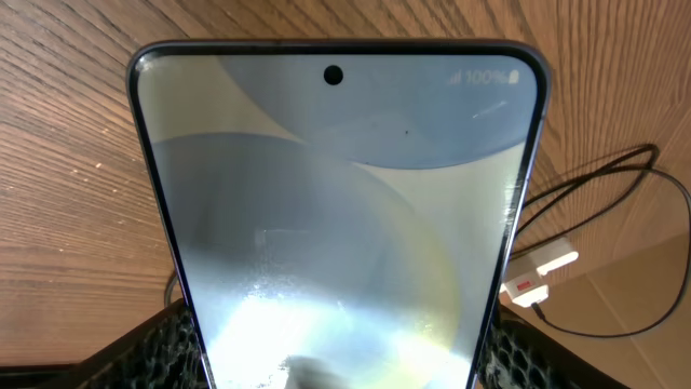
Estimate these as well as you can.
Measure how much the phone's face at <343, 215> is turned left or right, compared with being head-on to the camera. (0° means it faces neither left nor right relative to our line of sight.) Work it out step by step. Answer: Normal (right, down, forward): x=-0.06, y=0.43, z=-0.90
Result: Left by 4 degrees.
